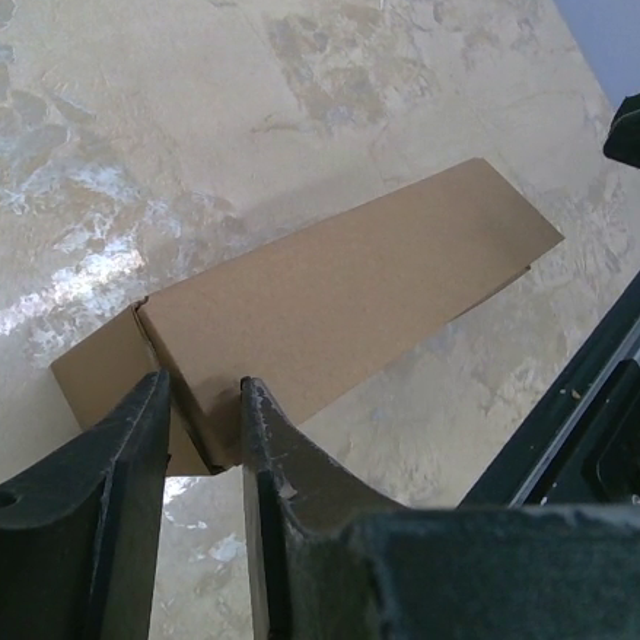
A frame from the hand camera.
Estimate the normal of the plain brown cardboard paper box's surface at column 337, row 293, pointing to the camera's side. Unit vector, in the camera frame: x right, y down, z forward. (0.53, -0.36, -0.77)
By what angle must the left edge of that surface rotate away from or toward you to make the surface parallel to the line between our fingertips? Turn it away from me by 24°
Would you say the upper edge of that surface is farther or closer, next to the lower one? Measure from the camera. Farther
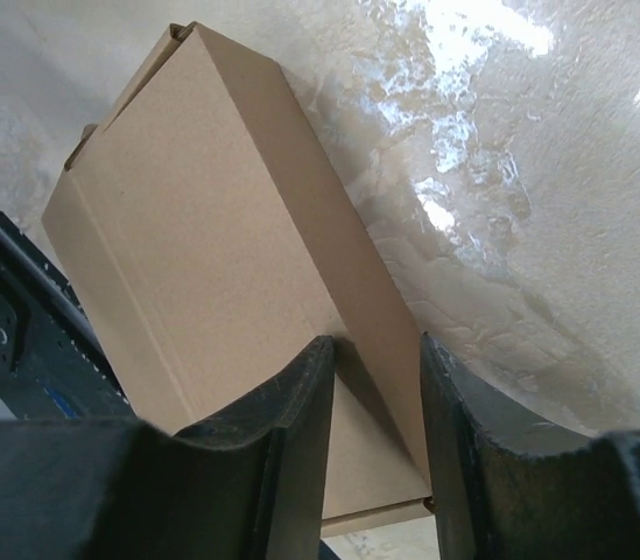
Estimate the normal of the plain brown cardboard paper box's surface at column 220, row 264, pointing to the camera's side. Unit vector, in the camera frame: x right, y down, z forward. (-0.56, 0.19, -0.81)
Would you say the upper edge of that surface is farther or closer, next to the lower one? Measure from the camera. Closer
